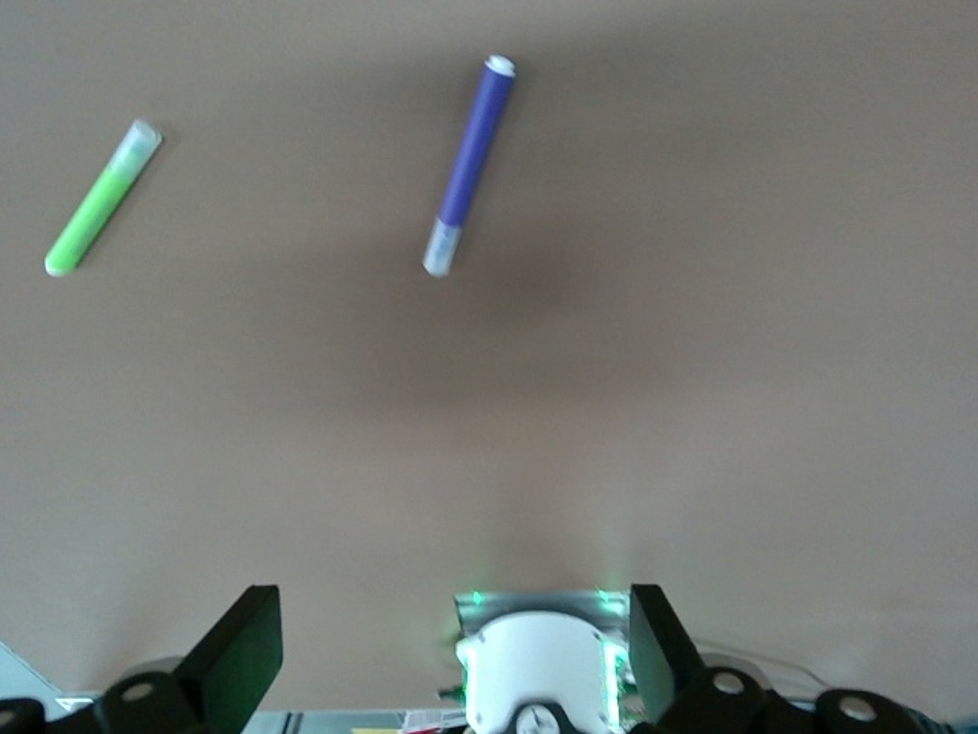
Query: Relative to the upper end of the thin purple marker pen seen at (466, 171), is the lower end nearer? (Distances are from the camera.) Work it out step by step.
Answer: Ends: lower (432, 275); upper (504, 57)
Axis, upper to lower (right, down, forward): [-0.33, 0.75, 0.57]
Result: no
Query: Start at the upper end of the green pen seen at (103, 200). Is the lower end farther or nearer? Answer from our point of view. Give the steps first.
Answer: Ends: lower (52, 275); upper (152, 126)
Axis, upper to lower (right, down, forward): [-0.72, 0.56, 0.41]
Result: farther
